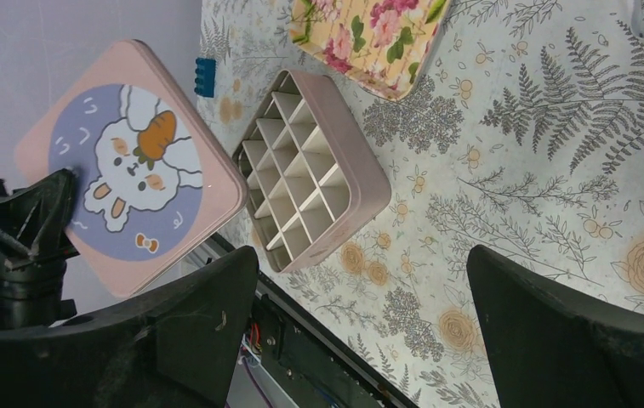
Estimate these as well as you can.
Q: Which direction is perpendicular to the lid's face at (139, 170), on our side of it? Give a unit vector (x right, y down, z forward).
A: (-0.29, 0.14, -0.95)
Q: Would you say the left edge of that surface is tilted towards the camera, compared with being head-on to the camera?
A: No
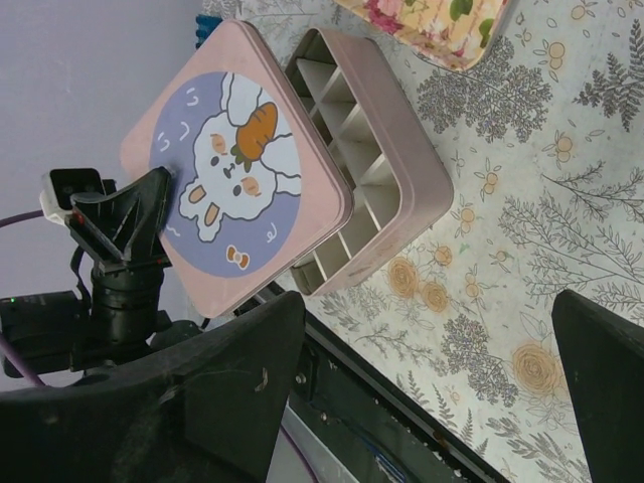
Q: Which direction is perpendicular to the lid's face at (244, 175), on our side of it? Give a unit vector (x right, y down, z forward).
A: (-0.61, 0.11, -0.78)
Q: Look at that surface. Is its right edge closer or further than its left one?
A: Closer
